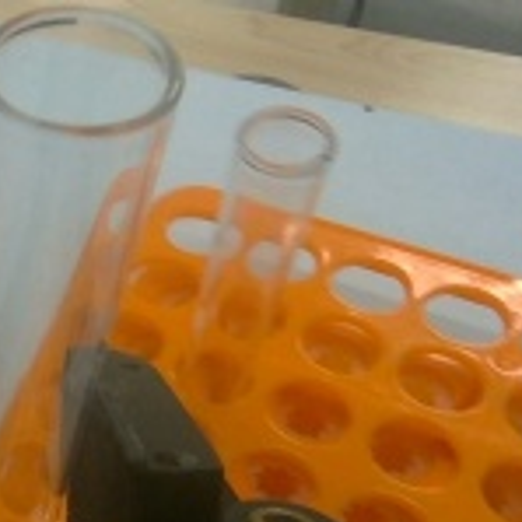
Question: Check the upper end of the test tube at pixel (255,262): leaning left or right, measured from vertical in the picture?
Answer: right

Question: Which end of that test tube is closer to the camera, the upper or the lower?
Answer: upper

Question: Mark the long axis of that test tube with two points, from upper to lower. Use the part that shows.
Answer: (294,108) and (219,402)

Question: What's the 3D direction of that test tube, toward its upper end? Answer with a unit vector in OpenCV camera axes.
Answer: [0.12, -0.53, -0.84]

